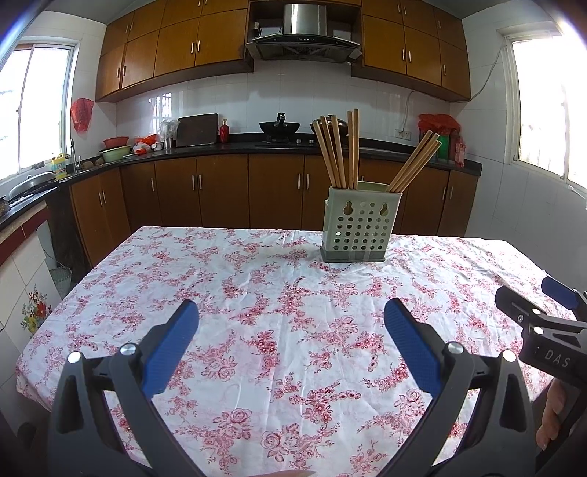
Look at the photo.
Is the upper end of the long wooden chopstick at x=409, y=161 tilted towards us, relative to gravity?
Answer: yes
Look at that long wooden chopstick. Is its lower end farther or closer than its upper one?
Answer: farther
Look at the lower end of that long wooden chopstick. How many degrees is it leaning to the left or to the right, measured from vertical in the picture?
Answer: left by 35°
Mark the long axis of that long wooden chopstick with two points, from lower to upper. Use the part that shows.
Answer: x=387, y=192 and x=431, y=130
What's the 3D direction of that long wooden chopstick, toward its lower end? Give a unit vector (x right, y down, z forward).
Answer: [-0.32, 0.60, 0.73]
